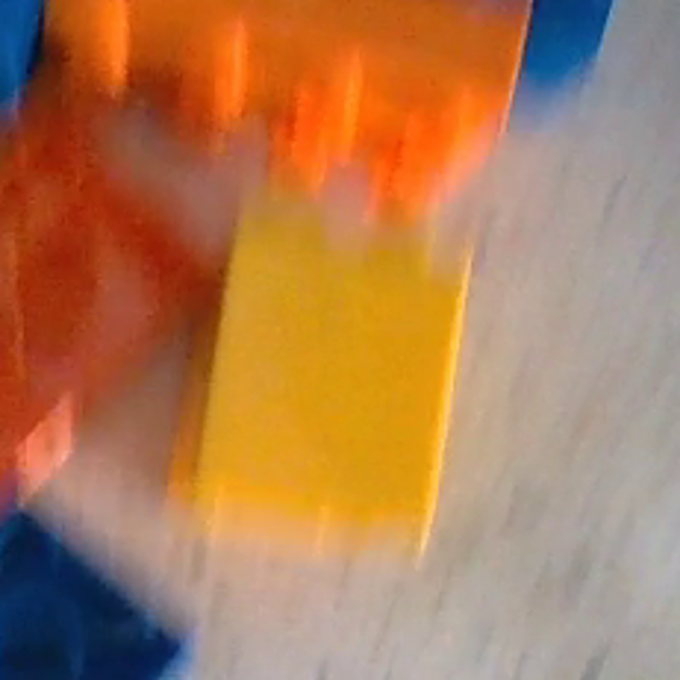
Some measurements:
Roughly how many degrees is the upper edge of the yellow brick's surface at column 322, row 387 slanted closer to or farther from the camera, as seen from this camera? 8 degrees farther.
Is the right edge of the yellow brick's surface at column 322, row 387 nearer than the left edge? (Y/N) N
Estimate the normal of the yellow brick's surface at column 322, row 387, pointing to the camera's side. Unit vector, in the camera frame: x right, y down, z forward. [0.25, -0.17, -0.95]
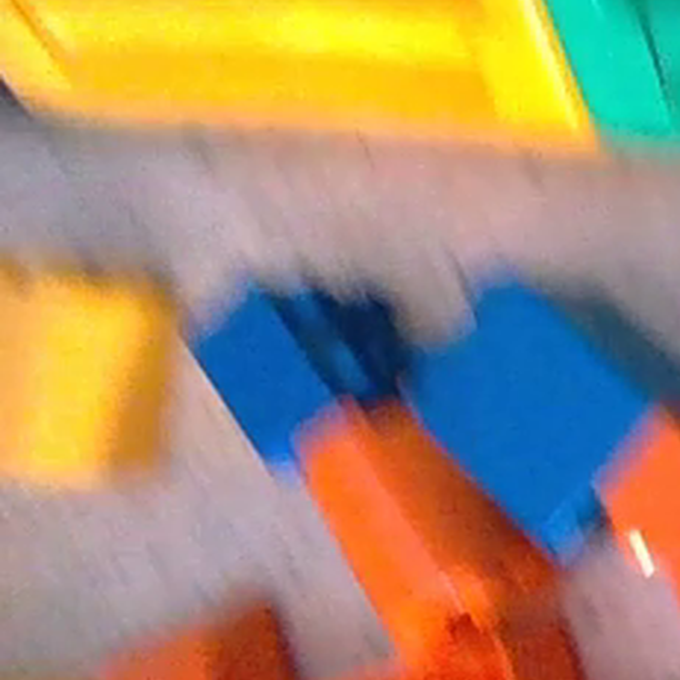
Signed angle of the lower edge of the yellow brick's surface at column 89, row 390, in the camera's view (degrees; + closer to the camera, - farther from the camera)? -12
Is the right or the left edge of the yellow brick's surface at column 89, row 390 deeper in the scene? Right.
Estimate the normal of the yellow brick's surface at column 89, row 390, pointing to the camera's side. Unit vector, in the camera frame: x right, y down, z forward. [0.73, 0.14, -0.67]
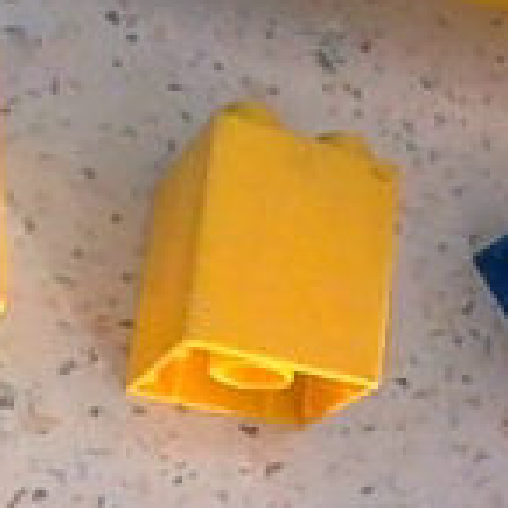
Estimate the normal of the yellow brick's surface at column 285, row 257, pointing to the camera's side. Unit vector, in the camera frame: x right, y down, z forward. [0.34, -0.32, -0.88]
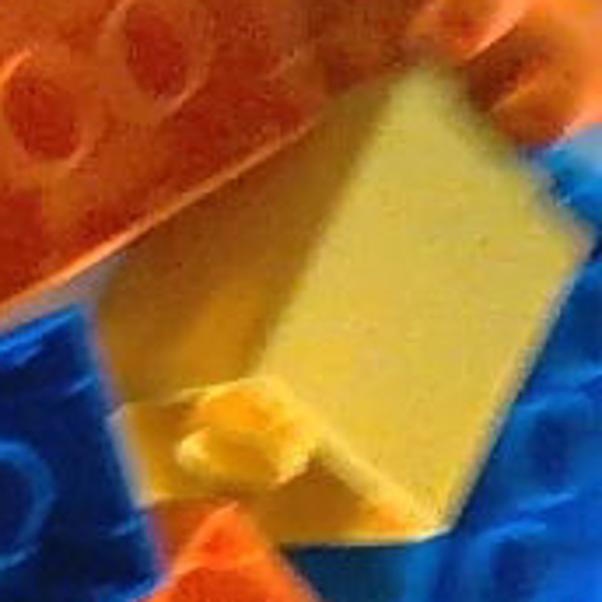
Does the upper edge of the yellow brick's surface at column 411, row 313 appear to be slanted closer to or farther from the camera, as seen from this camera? Farther.
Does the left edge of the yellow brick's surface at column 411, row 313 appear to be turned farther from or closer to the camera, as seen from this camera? Closer.
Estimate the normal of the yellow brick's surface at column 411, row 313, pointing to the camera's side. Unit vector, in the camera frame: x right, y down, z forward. [0.74, -0.14, -0.66]
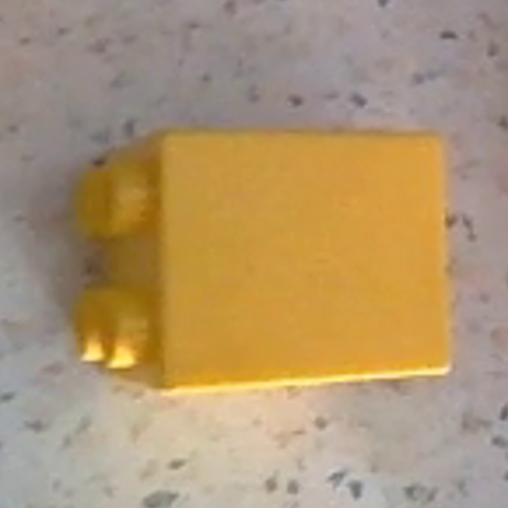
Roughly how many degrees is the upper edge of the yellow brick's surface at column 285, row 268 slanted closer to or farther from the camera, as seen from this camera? 1 degree farther.
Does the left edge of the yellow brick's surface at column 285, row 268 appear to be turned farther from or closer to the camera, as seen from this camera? Closer.
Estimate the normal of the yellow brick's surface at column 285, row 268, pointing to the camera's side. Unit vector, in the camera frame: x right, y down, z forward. [0.30, -0.03, -0.95]
